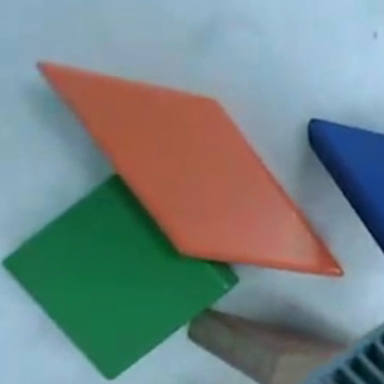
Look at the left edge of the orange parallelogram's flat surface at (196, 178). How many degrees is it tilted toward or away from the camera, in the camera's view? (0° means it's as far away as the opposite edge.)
0°.
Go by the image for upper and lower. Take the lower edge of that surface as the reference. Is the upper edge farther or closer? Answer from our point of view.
Farther.
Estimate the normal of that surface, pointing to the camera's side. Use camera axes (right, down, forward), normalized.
(0.00, -0.12, -0.99)
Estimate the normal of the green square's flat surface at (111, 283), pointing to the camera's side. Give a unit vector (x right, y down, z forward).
(-0.32, 0.13, -0.94)
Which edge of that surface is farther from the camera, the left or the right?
Left.
